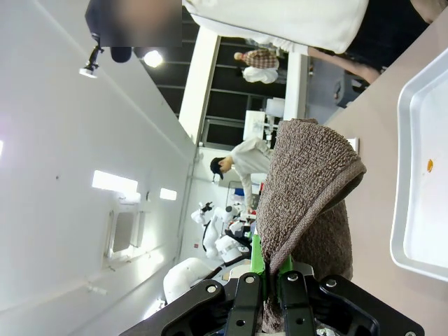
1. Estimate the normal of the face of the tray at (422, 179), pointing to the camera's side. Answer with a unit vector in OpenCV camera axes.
[-0.99, -0.15, 0.06]
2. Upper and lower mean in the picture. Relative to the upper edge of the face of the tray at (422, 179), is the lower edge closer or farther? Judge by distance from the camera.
Closer
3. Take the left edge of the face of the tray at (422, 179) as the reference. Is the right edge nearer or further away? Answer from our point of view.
Nearer
